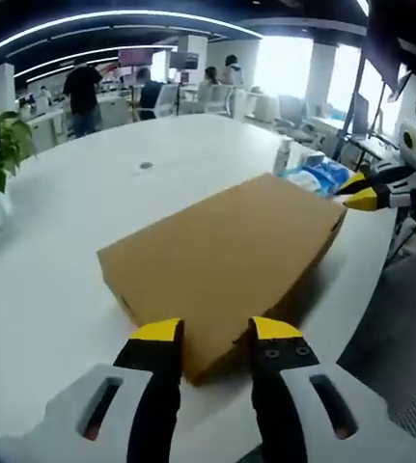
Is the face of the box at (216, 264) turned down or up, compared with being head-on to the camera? Up
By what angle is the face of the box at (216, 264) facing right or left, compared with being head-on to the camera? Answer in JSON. {"direction": "right", "degrees": 3}
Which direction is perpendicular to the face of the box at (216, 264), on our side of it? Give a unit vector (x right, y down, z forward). (0.01, -0.75, -0.66)
